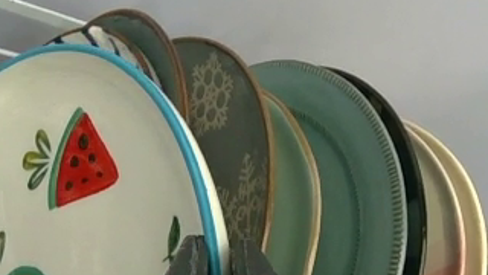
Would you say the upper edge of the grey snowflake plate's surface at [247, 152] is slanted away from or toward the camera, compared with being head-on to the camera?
away
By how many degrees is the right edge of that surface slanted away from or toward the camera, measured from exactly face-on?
toward by 58°
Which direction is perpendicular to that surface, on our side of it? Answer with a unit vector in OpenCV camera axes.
[-0.84, -0.19, -0.51]
